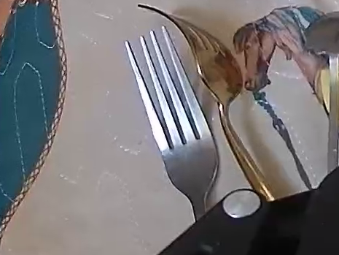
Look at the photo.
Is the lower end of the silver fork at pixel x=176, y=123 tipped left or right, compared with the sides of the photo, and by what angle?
20° right
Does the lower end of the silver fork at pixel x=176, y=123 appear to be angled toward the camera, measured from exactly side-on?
yes
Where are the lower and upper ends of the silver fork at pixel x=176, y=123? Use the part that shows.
x=214, y=212 and x=147, y=31
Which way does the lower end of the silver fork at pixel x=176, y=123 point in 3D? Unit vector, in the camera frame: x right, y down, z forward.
(0.29, 0.87, -0.40)
